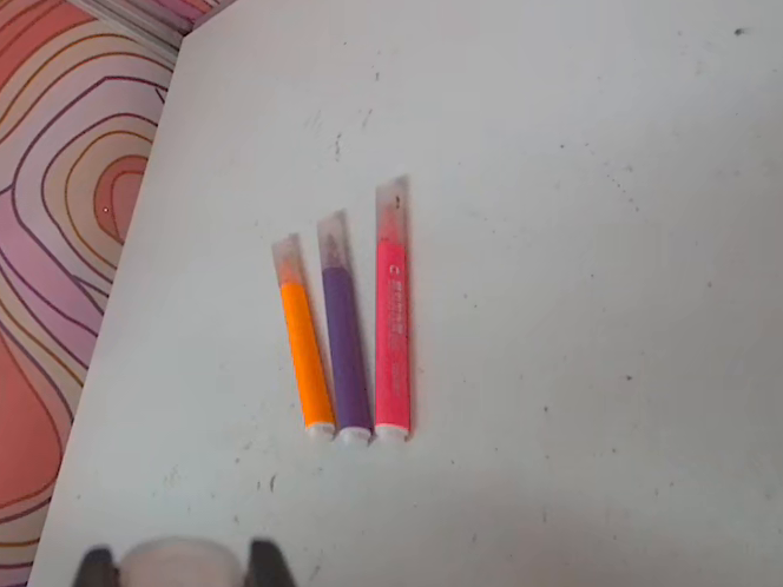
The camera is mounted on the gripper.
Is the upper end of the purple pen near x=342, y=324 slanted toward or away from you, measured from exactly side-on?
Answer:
away from me
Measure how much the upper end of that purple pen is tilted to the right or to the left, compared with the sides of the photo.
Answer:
to the left by 7 deg
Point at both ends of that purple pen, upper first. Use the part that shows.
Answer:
x=328, y=213 and x=357, y=443
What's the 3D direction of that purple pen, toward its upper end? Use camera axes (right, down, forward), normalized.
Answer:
[-0.13, -0.80, 0.58]
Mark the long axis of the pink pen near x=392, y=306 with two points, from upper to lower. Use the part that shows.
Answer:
x=391, y=178 and x=392, y=442
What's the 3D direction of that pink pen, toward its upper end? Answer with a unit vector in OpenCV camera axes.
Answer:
[0.02, -0.87, 0.49]
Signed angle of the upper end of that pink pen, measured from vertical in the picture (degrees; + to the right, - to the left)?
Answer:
0
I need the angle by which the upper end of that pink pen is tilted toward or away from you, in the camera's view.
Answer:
away from me by 29 deg
